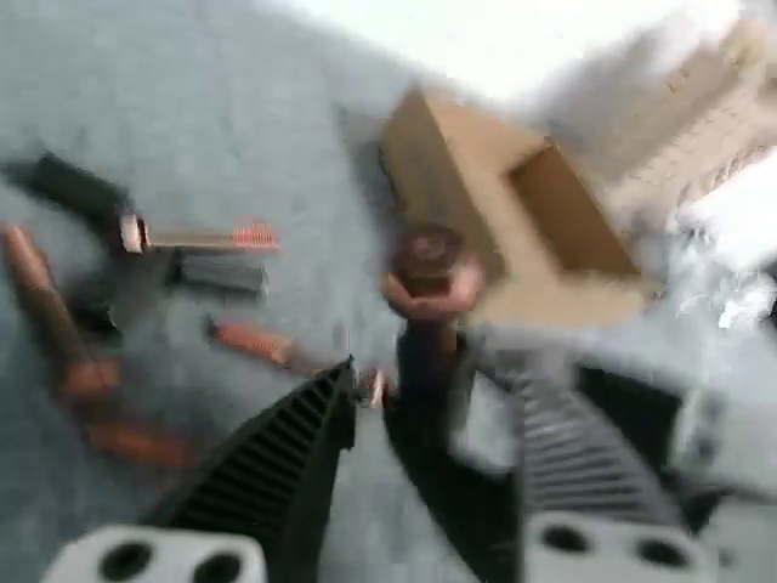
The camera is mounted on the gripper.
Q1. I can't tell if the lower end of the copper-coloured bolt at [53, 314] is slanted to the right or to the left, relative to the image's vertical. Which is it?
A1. to the right

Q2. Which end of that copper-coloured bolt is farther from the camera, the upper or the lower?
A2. the upper end

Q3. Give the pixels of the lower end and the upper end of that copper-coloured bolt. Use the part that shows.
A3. [98, 397] and [6, 225]

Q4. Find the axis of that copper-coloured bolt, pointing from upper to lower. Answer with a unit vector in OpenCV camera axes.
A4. [0.57, 0.80, -0.21]

